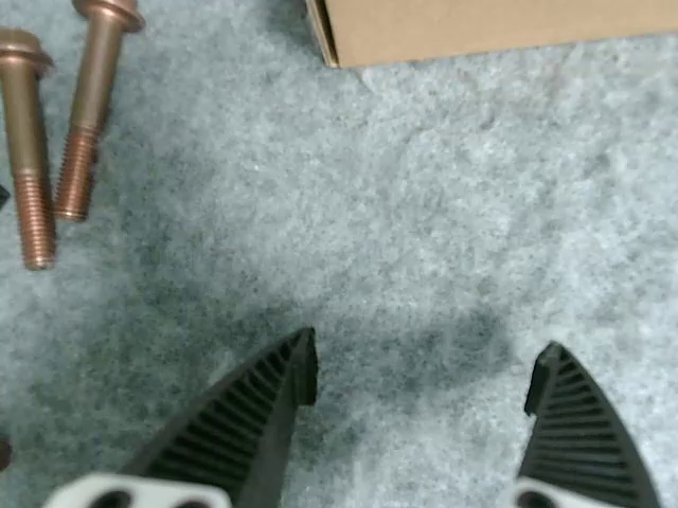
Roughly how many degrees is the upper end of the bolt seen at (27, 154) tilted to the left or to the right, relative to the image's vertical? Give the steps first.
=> Ends: upper (15, 29); lower (41, 269)
Result: 6° to the left
